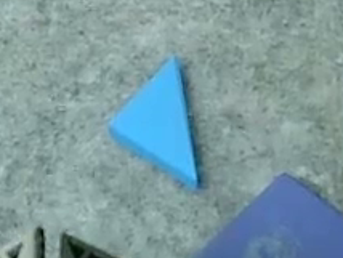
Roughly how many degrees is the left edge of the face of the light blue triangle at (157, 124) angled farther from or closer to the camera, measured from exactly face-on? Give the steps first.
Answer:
Normal (right, down, forward): [-0.06, -0.57, -0.82]
Result: 5° farther
